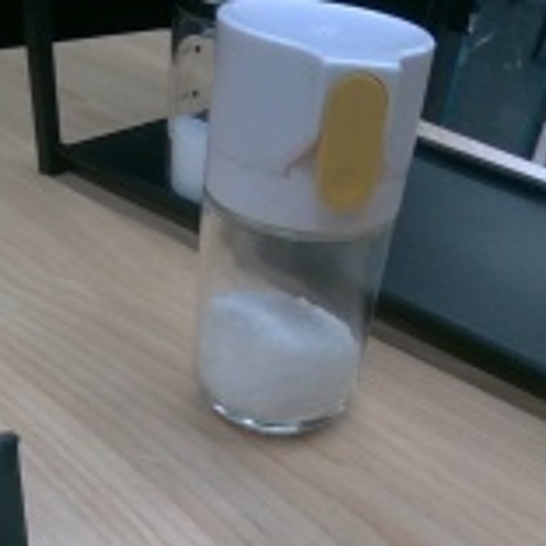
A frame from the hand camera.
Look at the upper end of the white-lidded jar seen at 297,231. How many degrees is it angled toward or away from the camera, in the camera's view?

toward the camera by 34 degrees

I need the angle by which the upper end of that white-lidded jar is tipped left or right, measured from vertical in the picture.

right by 10 degrees

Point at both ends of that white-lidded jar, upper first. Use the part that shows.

336,4 and 263,432

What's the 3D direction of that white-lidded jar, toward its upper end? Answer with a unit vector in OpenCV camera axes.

x=0.12, y=-0.81, z=-0.57

